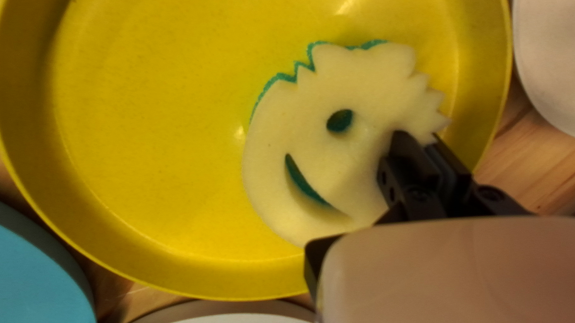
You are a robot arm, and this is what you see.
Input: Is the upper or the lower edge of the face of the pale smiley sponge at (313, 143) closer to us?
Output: Upper.
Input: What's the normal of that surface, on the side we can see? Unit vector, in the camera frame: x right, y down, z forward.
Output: x=0.05, y=0.39, z=-0.92
